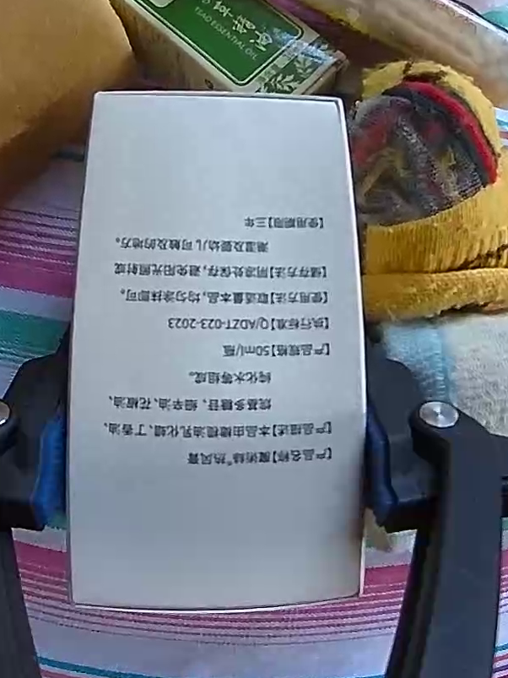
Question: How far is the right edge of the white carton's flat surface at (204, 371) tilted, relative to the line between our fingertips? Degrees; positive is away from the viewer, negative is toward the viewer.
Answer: 0

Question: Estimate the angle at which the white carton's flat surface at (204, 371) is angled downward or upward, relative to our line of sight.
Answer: upward by 1 degree

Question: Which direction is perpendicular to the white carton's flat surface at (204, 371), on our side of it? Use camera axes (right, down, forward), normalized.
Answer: (0.08, -0.09, -0.99)

